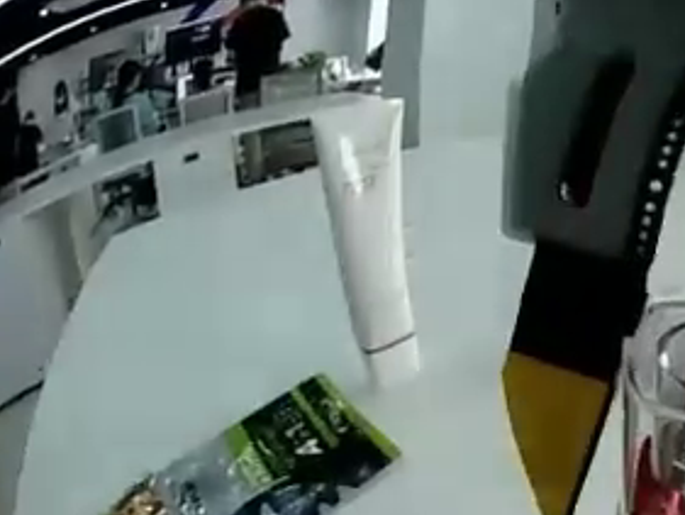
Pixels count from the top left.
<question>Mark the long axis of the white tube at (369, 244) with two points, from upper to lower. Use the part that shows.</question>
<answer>(358, 102) and (397, 384)</answer>
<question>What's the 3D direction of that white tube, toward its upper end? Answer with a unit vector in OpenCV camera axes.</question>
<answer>(-0.19, -0.93, -0.32)</answer>
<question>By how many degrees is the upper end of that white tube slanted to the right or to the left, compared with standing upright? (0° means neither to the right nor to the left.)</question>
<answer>0°</answer>
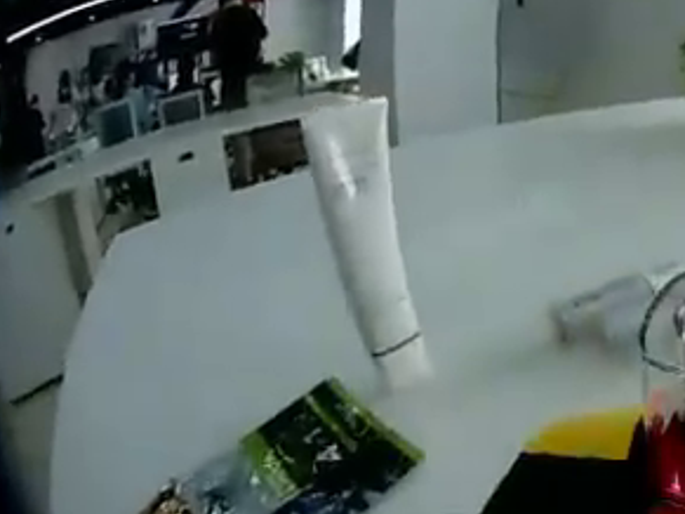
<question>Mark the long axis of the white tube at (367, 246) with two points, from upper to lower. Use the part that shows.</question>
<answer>(346, 103) and (408, 383)</answer>
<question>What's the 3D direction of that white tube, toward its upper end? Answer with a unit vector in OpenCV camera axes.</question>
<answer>(-0.24, -0.92, -0.32)</answer>
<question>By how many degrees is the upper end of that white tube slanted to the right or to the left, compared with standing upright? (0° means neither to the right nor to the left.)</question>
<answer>0°</answer>
